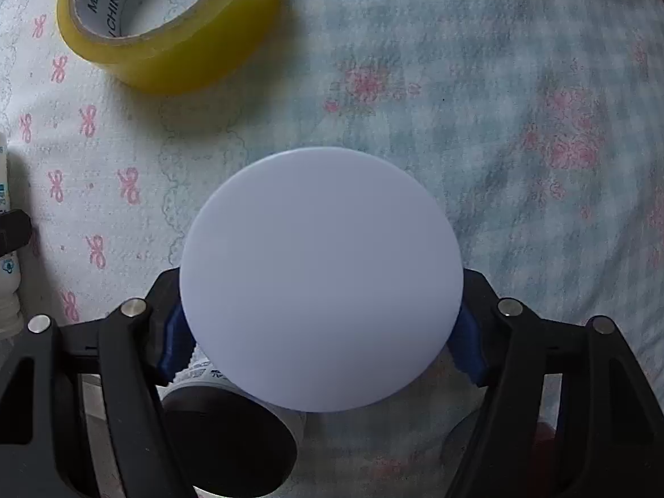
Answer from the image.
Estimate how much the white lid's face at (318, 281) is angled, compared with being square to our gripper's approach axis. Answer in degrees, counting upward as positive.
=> 27
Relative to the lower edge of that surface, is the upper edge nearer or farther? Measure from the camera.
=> nearer
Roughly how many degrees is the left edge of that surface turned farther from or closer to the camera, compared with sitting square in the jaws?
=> farther by 2 degrees
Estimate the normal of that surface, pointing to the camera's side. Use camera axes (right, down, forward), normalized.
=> (0.01, 0.07, -1.00)
